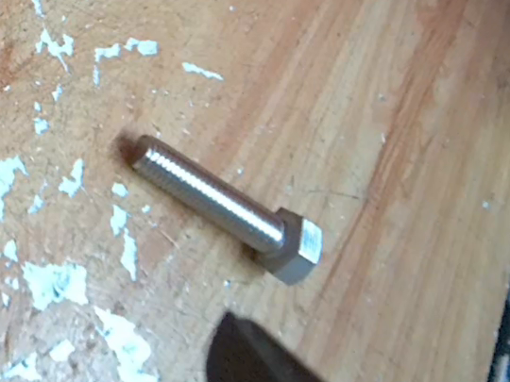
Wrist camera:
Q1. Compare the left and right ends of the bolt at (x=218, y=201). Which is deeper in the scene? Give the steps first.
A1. Ends: right (x=316, y=266); left (x=134, y=145)
Axis, left to right (right, down, forward): x=0.73, y=0.48, z=0.48
Result: the right end

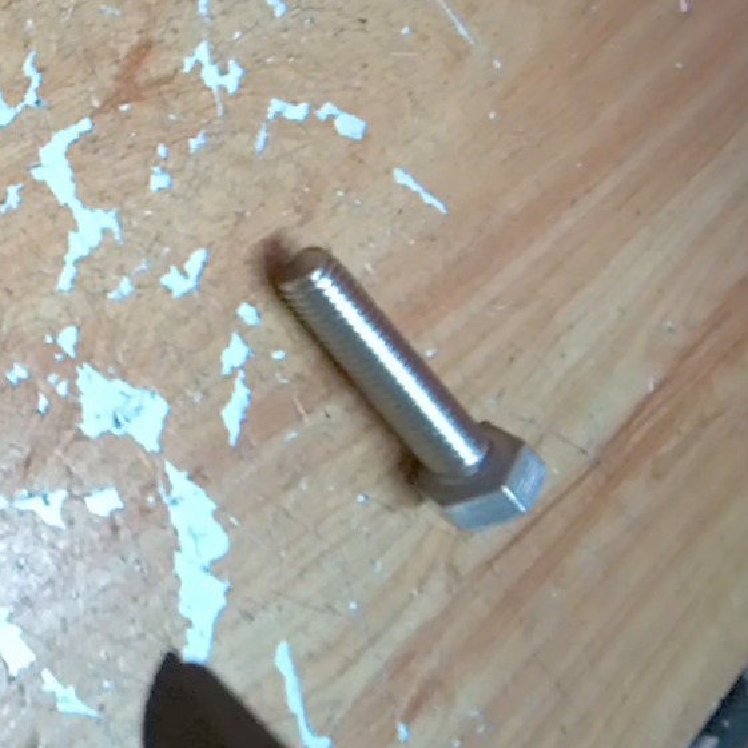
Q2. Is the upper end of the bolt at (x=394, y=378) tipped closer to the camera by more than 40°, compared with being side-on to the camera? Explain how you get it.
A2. Ends: upper (x=293, y=255); lower (x=511, y=520)
Axis, lower to upper (right, down, forward): x=-0.51, y=-0.71, z=-0.48
Result: no

